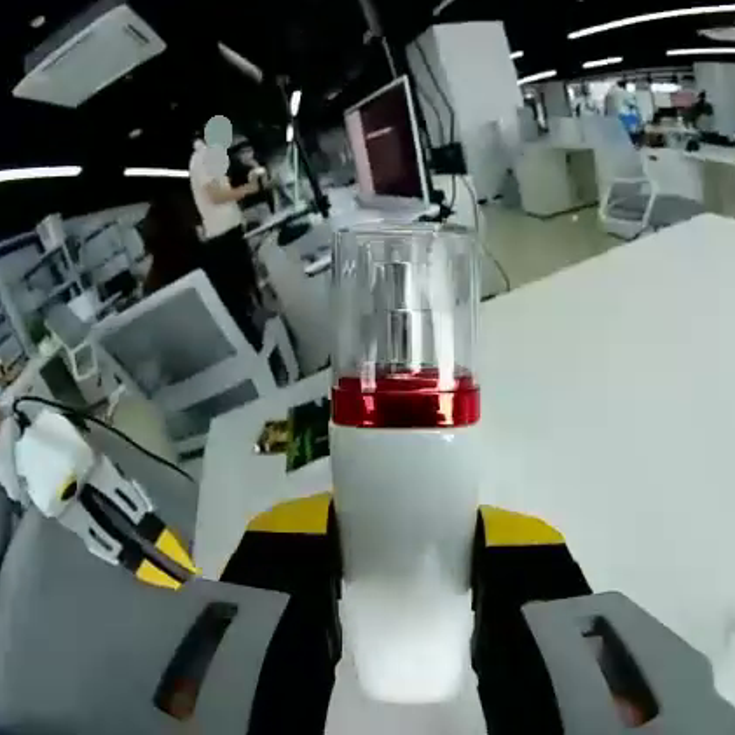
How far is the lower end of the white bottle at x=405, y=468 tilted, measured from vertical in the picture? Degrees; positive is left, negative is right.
-2
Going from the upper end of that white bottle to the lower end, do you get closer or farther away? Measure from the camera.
Farther away
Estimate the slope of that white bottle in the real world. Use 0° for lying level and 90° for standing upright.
58 degrees
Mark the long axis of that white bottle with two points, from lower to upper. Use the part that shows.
x=414, y=704 and x=398, y=226
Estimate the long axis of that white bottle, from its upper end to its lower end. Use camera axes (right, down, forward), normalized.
(0.03, 1.00, 0.08)
